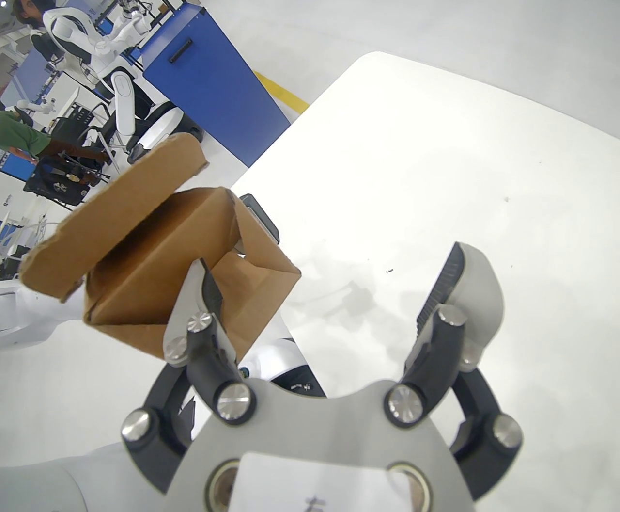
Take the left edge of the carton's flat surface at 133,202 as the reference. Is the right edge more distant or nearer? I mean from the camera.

more distant

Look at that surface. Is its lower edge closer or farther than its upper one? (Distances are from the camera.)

farther

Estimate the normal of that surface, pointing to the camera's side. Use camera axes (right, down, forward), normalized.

(0.80, 0.43, -0.41)

